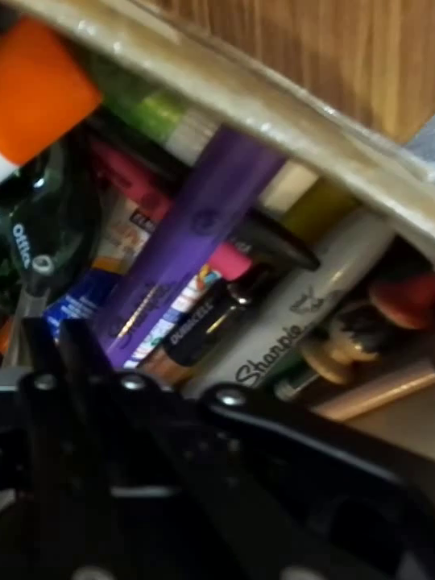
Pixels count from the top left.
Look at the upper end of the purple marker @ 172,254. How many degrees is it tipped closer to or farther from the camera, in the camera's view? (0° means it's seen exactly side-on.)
27° closer
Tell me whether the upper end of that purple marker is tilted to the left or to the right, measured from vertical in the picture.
right
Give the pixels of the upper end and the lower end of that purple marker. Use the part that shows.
255,140 and 98,357
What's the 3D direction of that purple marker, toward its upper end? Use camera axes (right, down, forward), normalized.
(0.54, -0.72, -0.44)
